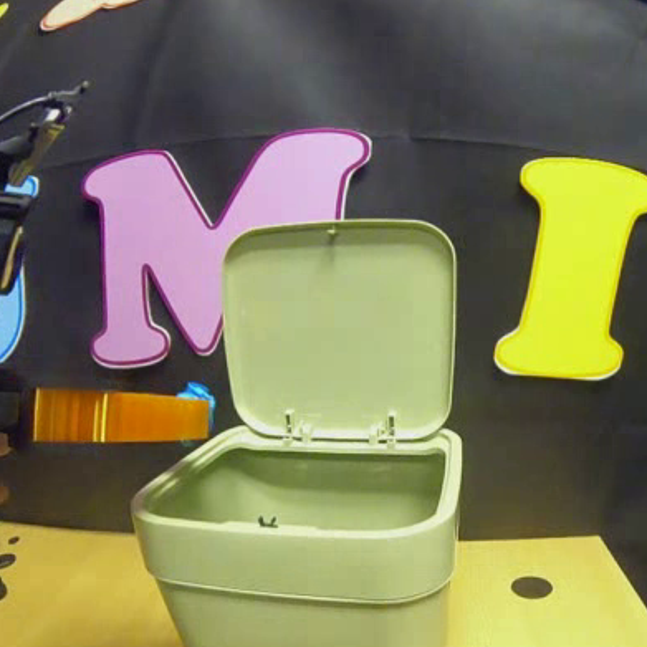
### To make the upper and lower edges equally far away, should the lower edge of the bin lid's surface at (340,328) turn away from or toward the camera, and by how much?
turn it toward the camera by 9 degrees

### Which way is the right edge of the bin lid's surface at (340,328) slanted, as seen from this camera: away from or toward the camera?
toward

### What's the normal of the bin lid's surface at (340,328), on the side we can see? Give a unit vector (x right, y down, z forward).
x=-0.30, y=0.15, z=-0.94

